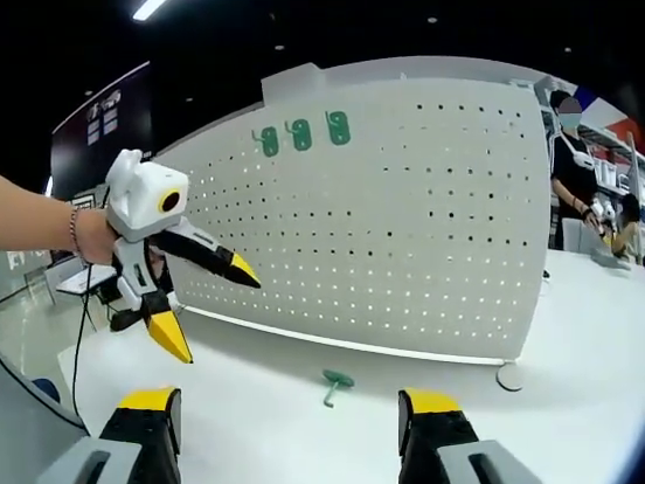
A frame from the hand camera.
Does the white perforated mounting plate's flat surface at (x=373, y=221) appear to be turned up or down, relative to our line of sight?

down

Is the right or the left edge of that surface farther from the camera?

left

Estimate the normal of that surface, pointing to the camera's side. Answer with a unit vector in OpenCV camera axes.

x=-0.38, y=0.23, z=-0.89

